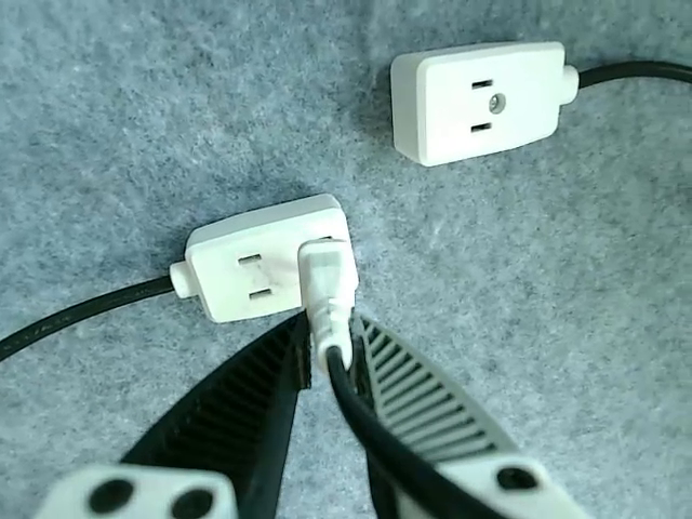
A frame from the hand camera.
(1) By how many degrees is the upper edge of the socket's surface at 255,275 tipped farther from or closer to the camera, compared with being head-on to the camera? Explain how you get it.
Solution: Normal (right, down, forward): (0.17, 0.39, -0.91)
Result: Closer to the camera by 25°
